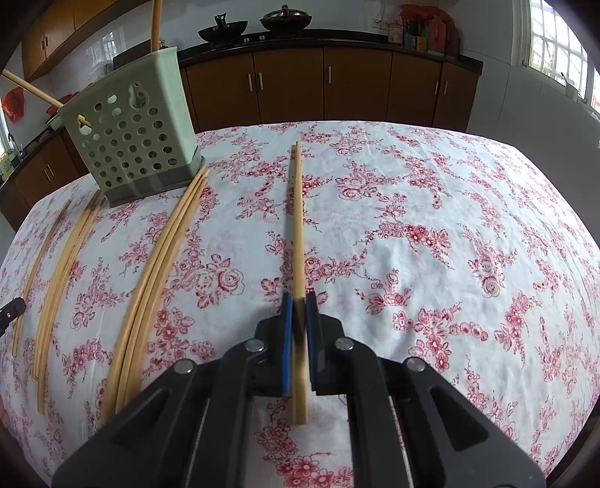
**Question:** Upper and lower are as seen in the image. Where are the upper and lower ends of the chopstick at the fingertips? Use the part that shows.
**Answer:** column 297, row 141 and column 301, row 424

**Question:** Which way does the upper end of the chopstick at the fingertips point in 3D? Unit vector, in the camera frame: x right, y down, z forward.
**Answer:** (-0.01, -0.76, 0.64)

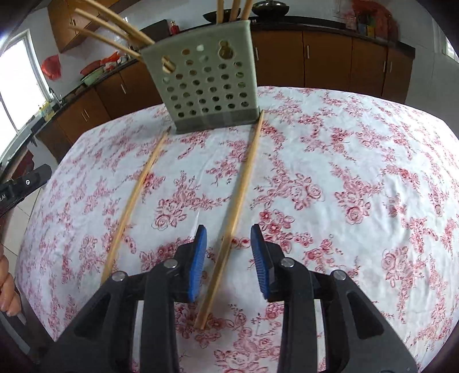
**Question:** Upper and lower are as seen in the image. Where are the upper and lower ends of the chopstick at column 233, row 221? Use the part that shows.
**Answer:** column 263, row 110 and column 199, row 329

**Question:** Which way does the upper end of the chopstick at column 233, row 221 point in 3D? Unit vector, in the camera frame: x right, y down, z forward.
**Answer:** (0.27, -0.80, 0.54)

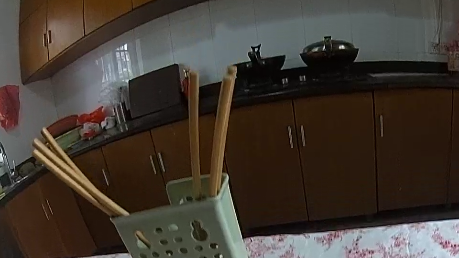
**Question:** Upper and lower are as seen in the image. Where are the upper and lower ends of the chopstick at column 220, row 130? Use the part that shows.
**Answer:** column 231, row 65 and column 214, row 197

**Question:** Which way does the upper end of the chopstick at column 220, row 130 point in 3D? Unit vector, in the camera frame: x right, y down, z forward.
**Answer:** (0.11, -0.85, -0.52)

